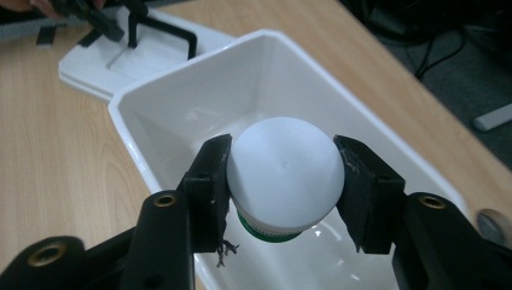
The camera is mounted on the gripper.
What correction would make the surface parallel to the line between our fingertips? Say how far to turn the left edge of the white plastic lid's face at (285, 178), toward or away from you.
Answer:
Turn it toward me by 1°.
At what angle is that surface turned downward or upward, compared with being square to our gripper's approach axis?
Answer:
Up by 44°.
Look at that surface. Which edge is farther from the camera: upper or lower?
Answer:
Upper.
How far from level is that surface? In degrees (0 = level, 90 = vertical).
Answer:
6°.
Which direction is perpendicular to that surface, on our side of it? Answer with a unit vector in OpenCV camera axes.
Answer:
(-0.01, -0.45, -0.90)
